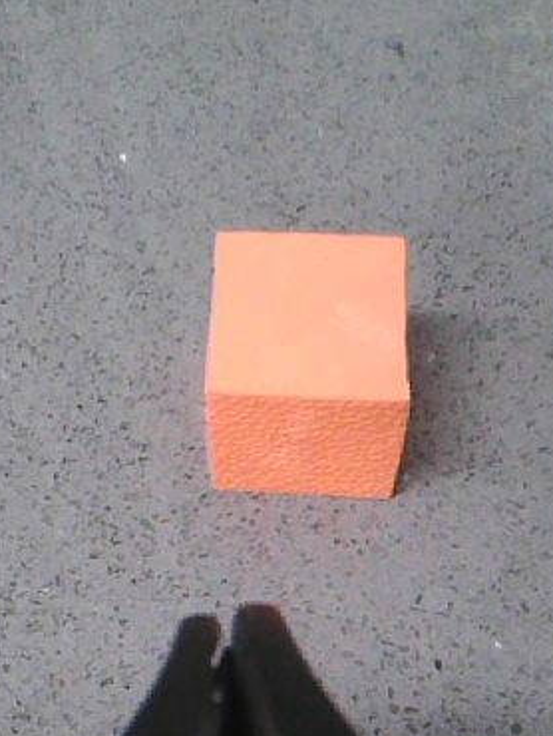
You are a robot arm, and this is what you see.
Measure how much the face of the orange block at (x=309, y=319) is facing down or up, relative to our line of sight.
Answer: 39 degrees up
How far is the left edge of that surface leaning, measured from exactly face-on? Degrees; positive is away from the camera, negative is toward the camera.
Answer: -4
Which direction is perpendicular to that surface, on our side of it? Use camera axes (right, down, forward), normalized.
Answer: x=0.02, y=-0.59, z=-0.81
